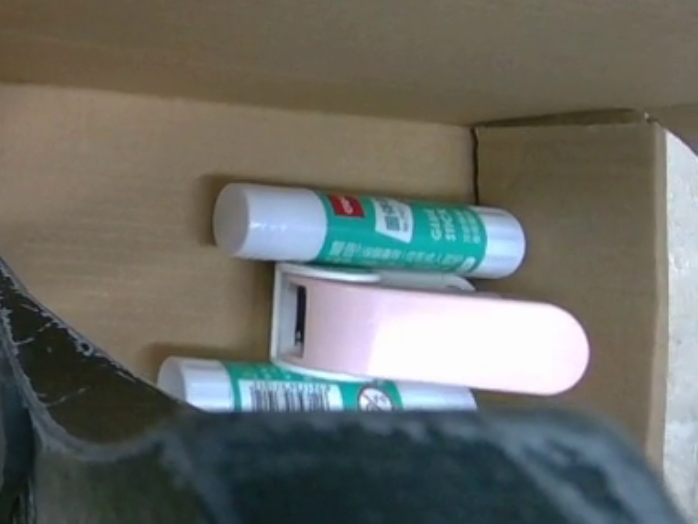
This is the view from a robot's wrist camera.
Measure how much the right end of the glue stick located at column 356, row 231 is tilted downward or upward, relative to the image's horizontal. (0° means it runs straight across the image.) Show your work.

Ends: right column 524, row 250; left column 213, row 216
Result: 6° downward.

